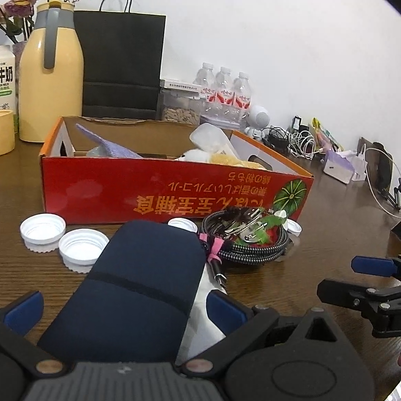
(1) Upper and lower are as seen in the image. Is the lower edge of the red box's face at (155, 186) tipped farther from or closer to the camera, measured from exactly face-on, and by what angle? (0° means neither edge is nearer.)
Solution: Farther by 28 degrees.
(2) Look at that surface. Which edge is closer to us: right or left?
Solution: Left.
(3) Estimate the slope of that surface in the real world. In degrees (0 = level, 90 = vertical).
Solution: 88 degrees.
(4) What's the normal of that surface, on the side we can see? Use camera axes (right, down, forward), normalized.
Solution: x=0.38, y=0.51, z=-0.77
